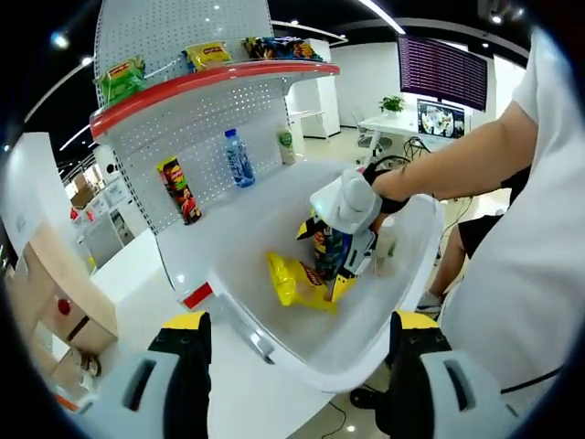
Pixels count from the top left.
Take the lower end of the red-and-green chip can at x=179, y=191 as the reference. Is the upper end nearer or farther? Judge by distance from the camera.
Nearer.
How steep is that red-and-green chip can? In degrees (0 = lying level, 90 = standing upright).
88°.
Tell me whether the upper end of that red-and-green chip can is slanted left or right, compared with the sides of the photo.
Left.
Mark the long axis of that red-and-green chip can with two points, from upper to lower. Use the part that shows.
x=165, y=160 and x=195, y=221
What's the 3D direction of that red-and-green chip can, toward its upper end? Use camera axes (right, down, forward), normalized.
[-0.20, -0.78, -0.59]
